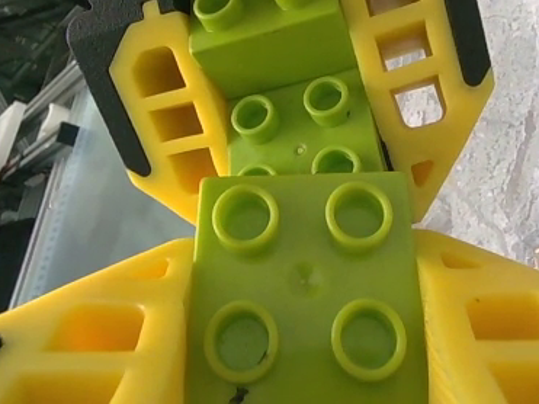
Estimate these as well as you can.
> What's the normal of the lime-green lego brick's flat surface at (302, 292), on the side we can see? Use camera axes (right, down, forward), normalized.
x=-0.12, y=-0.36, z=-0.92
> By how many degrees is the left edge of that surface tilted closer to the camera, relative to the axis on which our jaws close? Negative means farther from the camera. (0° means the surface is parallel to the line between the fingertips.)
-3
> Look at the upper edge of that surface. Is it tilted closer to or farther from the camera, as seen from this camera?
Farther from the camera.
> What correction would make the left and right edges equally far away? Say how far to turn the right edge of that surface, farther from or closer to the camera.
Turn it 4 degrees farther from the camera.
